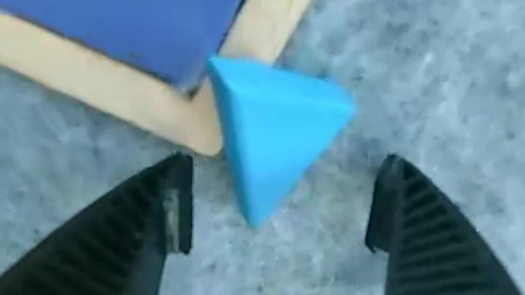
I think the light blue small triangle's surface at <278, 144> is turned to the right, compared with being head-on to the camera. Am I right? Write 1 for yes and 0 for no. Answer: 1
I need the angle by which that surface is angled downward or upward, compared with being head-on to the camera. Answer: 42 deg down
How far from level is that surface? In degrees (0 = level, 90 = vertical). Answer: 23 deg
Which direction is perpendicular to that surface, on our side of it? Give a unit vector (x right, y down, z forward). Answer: (0.37, 0.62, -0.69)
